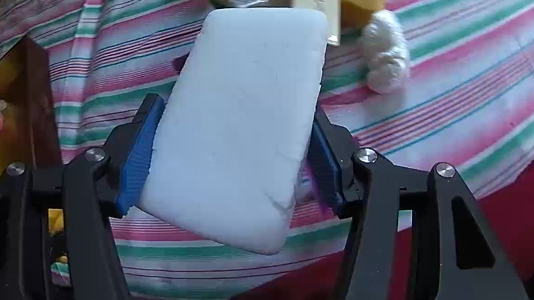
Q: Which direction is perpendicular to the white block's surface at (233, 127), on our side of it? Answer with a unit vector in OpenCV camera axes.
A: x=-0.12, y=-0.28, z=-0.95
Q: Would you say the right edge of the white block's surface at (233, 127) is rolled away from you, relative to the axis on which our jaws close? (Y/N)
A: N
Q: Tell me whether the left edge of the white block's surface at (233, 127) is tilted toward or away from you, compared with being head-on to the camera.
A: Away from me
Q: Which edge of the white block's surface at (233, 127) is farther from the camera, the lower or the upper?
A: The upper edge
